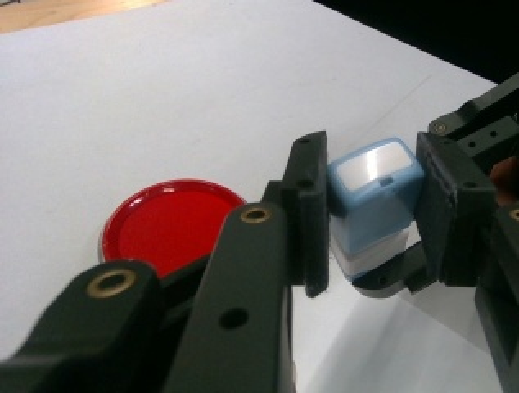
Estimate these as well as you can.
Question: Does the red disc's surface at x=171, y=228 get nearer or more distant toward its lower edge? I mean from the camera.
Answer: Nearer.

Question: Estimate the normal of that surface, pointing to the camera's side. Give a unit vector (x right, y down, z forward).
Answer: [0.04, -0.67, -0.74]

